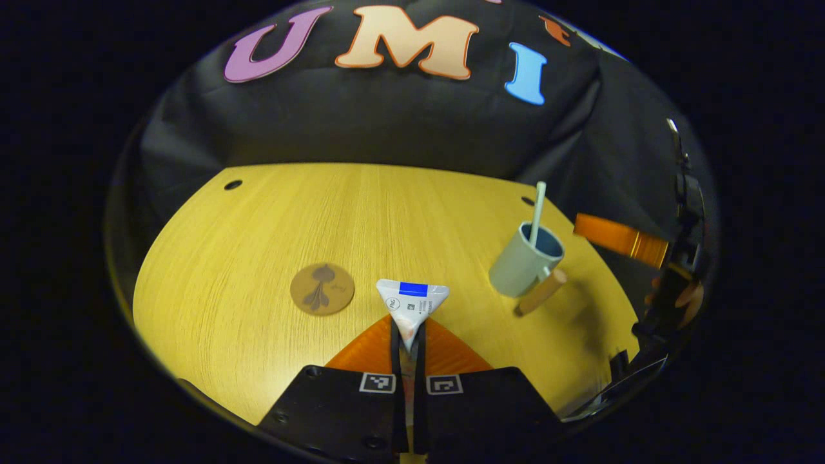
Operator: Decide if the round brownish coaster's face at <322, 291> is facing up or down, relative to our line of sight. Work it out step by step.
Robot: Normal (right, down, forward): [0.19, -0.73, -0.65]
Result: up
